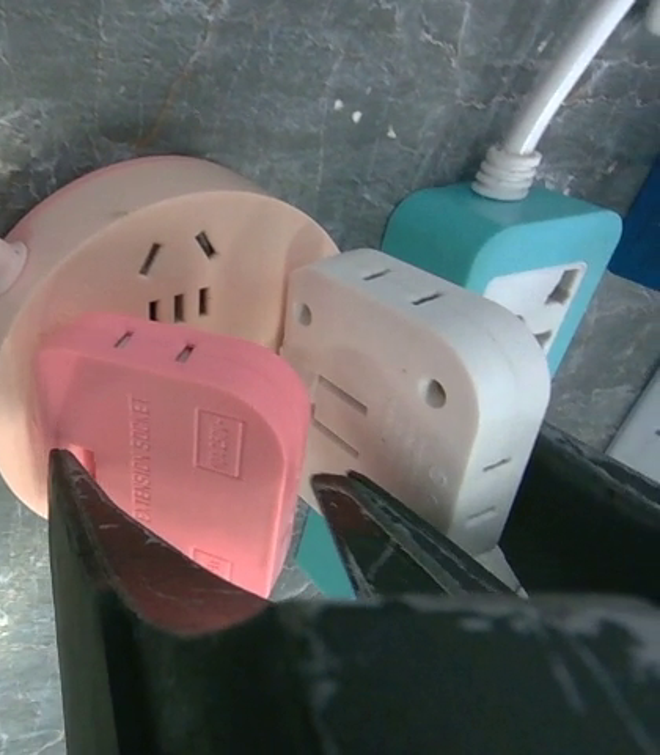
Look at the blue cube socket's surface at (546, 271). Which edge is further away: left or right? right
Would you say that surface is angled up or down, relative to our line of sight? down
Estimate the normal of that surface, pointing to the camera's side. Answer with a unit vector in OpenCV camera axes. x=0.58, y=0.52, z=-0.63
